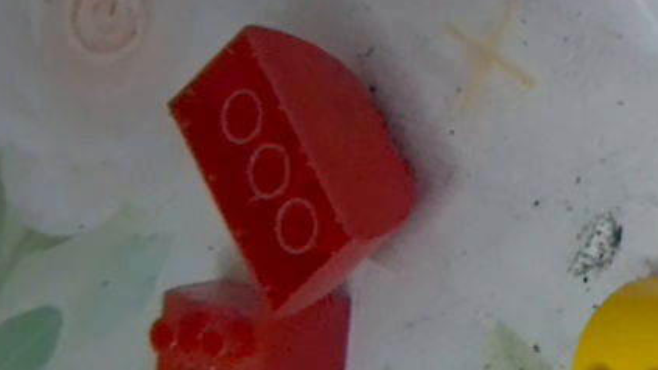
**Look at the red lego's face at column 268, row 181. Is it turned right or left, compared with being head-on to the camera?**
left

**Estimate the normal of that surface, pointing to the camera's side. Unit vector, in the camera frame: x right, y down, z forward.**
(-0.82, 0.01, -0.57)

